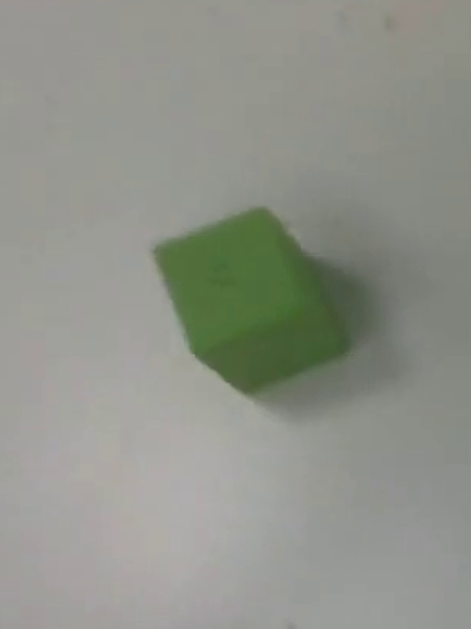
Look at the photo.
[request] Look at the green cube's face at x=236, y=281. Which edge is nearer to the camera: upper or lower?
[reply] Lower
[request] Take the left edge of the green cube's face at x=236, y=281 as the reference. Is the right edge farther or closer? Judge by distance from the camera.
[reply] Closer
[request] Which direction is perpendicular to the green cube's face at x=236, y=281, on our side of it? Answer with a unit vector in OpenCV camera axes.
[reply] (-0.37, -0.36, -0.86)
